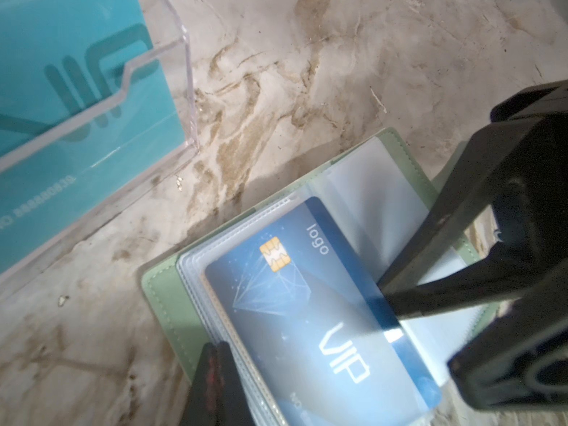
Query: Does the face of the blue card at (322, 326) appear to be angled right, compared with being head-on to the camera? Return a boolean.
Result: True
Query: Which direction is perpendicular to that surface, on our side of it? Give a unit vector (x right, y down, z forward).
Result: x=0.25, y=-0.16, z=-0.96
